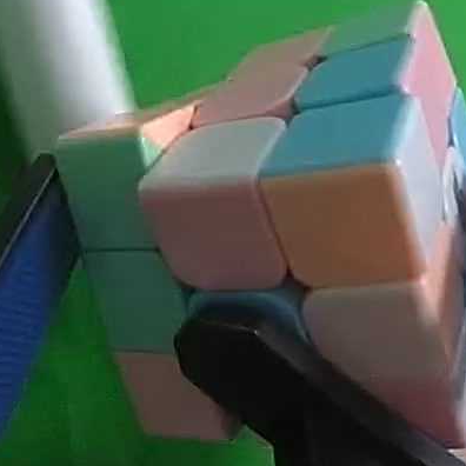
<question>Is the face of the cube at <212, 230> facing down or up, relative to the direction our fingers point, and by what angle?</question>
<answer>0°</answer>
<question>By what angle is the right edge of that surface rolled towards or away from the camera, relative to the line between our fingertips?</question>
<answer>17° towards</answer>
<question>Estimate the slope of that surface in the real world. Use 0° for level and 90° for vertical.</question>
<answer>77°</answer>
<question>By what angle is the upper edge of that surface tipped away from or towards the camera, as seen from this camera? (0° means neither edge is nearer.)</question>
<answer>37° towards</answer>
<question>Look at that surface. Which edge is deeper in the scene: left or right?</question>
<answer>left</answer>
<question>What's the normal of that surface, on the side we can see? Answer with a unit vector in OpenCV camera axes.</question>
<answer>(-0.33, 0.56, -0.76)</answer>
